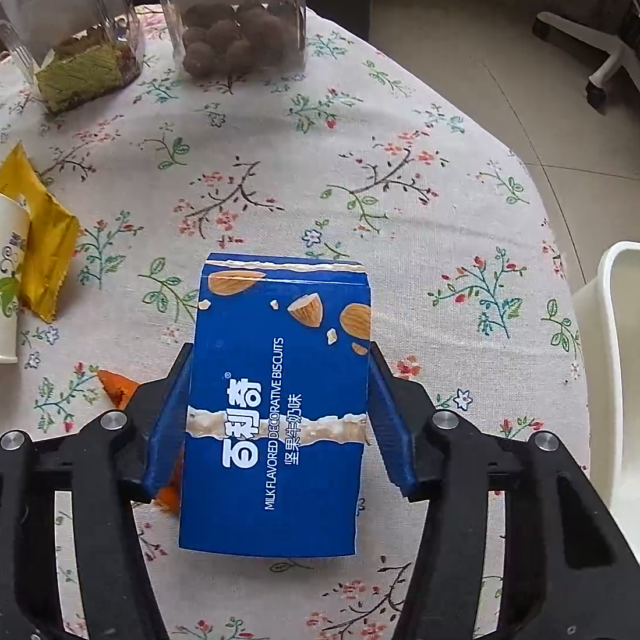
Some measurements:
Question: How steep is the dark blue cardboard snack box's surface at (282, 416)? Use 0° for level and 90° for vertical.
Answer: 7°

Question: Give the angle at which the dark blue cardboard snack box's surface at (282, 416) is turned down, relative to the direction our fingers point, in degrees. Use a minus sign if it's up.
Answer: -35

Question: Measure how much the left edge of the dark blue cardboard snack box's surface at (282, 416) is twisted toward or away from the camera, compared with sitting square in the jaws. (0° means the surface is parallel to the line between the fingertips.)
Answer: 3° toward

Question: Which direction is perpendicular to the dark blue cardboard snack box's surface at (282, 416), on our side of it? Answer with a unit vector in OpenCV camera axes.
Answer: [0.15, -0.19, -0.97]

